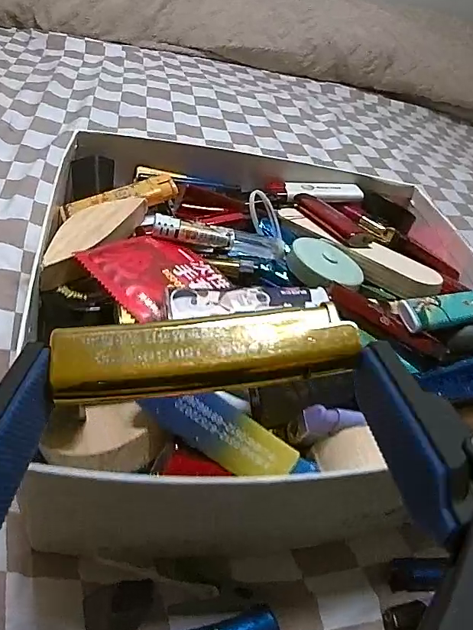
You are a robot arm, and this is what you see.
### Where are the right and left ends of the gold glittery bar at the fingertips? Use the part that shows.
column 359, row 334 and column 48, row 369

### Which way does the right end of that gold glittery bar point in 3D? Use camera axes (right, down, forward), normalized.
(0.99, -0.12, 0.10)

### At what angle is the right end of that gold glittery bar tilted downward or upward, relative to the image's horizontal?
6° up

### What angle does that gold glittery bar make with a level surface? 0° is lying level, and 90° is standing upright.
16°

